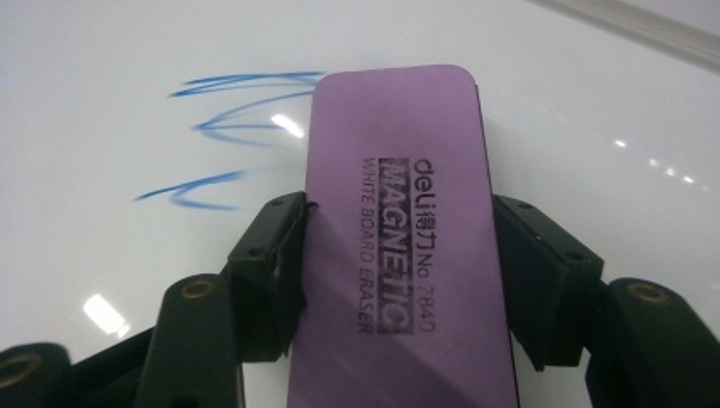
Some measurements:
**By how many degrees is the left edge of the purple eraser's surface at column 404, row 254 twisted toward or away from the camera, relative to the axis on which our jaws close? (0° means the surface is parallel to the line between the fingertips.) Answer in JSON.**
{"direction": "away", "degrees": 7}

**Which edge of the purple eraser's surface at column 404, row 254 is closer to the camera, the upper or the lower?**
Lower

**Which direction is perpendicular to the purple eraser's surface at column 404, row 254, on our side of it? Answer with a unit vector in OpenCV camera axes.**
[-0.12, -0.31, -0.94]

